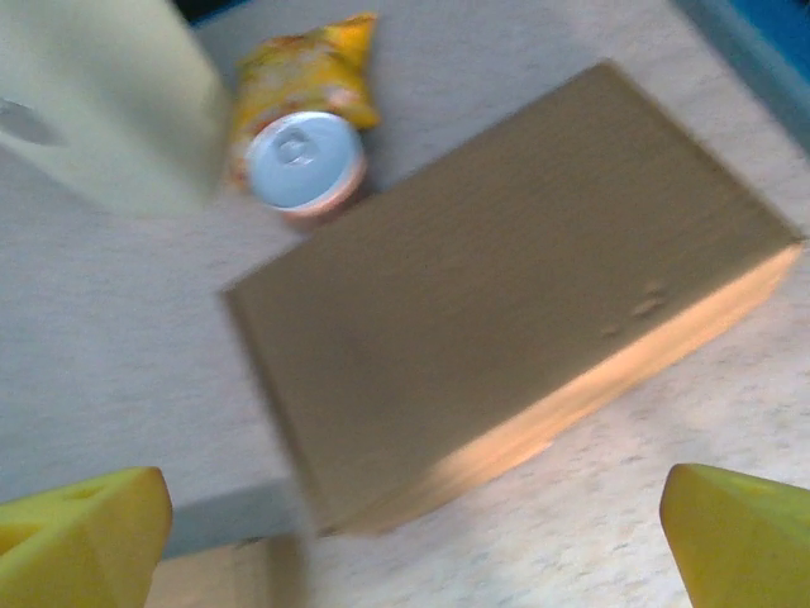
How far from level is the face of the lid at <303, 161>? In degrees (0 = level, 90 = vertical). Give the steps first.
Normal (right, down, forward): [-0.25, -0.34, -0.91]
Up: [-0.23, -0.37, -0.90]
Result: 2°.

